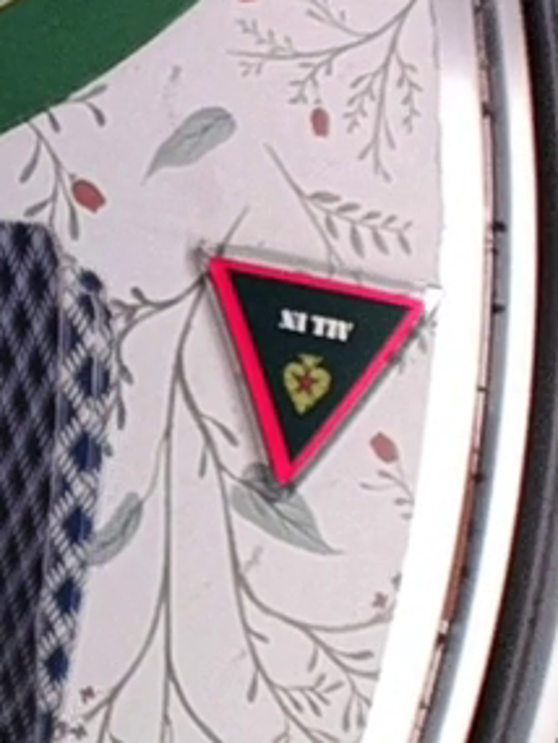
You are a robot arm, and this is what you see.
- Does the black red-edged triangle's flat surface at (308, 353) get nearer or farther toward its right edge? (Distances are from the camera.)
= Farther
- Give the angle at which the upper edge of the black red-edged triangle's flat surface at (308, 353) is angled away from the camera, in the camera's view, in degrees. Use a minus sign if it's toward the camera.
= 10
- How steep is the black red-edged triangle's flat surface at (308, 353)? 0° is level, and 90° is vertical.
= 2 degrees
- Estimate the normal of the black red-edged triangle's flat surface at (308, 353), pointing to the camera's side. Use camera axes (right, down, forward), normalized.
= [0.16, -0.14, -0.98]
